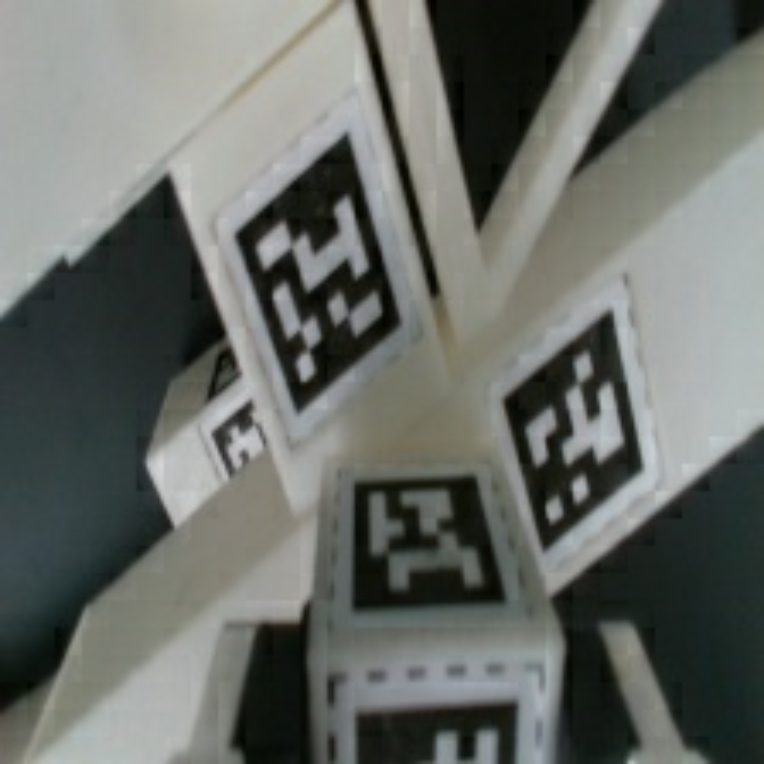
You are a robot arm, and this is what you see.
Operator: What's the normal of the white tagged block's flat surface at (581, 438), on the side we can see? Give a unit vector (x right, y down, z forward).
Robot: (0.06, 0.36, -0.93)
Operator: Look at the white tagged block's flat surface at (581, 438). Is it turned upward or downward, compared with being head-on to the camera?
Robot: down
